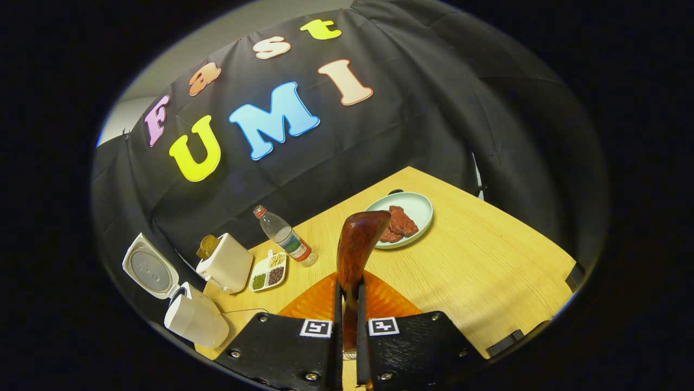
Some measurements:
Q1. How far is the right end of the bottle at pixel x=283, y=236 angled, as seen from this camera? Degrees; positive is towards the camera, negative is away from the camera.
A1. -18

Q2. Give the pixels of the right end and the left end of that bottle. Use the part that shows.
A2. x=313, y=263 and x=255, y=207

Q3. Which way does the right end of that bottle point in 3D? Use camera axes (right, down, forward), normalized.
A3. [0.54, 0.79, 0.30]

